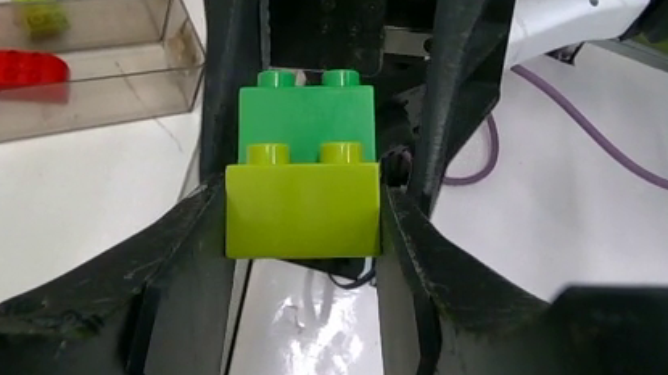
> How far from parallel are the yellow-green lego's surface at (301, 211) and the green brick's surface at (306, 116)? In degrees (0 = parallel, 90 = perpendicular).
11 deg
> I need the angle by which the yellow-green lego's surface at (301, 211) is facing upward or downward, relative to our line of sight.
Down by 8 deg
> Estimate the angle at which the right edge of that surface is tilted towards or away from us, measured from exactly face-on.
Towards by 4 deg
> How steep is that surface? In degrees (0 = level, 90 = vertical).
44 deg
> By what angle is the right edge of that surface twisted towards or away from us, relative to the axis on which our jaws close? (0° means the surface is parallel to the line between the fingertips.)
Towards by 2 deg
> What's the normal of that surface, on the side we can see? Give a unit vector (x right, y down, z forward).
x=-0.03, y=0.10, z=-0.99
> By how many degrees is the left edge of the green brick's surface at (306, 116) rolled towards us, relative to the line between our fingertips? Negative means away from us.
1
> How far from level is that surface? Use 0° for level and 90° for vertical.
33 deg
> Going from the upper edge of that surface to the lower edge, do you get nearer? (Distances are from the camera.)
Yes
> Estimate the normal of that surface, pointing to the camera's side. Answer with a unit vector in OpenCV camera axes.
x=0.03, y=-0.09, z=-1.00
